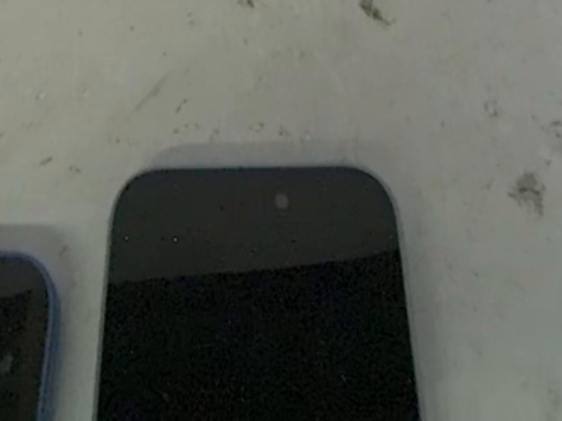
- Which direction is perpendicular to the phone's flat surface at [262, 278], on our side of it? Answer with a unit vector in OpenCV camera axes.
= [-0.08, -0.35, -0.93]
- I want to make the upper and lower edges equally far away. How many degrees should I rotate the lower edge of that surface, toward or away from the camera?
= turn it 18 degrees away from the camera
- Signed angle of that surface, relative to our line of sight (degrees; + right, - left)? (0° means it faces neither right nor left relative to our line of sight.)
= -6
